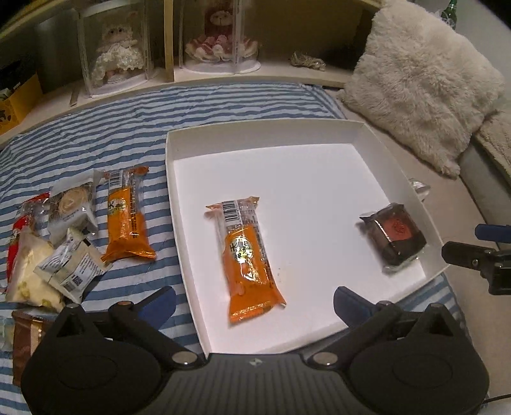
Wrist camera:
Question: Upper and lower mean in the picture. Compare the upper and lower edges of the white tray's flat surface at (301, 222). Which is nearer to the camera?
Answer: Lower.

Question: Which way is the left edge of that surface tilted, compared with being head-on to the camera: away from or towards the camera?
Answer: Towards.

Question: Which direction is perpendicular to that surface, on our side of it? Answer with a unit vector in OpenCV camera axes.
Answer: (0.14, -0.56, -0.82)

